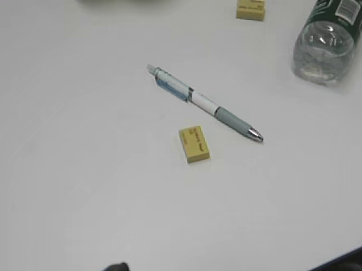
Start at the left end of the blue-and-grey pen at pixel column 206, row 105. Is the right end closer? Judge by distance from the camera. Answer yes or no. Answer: yes
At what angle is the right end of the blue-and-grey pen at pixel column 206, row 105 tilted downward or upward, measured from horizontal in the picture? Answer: downward by 31 degrees
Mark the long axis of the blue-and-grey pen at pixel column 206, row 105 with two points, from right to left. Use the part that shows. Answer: column 263, row 139 and column 146, row 69
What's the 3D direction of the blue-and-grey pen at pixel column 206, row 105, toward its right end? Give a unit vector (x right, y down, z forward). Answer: [0.77, 0.49, -0.41]
